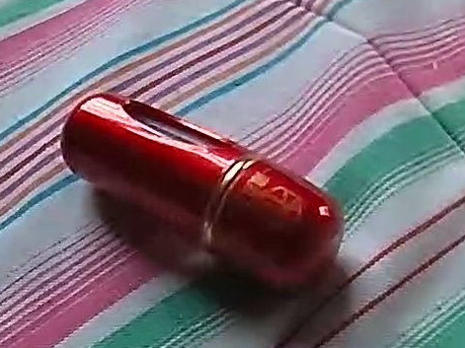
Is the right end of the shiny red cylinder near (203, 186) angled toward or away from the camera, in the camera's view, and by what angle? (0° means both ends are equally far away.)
Toward by 23°
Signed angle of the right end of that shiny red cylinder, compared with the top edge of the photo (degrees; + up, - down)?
-29
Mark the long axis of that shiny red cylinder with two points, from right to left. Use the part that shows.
(331, 265) and (69, 117)
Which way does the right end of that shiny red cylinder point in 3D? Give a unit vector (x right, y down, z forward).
[0.82, 0.45, -0.35]
